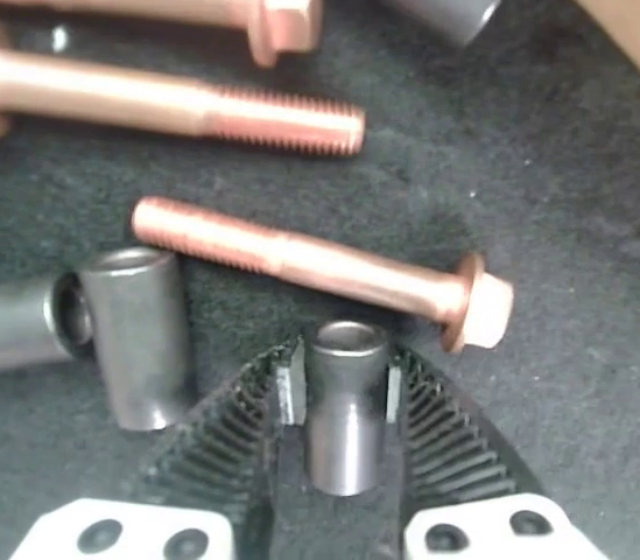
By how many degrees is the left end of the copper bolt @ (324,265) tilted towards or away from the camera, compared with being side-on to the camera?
4 degrees away from the camera
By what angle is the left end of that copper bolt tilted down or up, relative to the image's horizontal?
15 degrees up
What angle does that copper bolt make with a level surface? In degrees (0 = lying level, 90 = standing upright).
3 degrees
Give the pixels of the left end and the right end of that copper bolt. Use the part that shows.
(131,214) and (510,315)
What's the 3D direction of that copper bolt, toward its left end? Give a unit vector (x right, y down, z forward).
(-0.96, -0.26, 0.06)
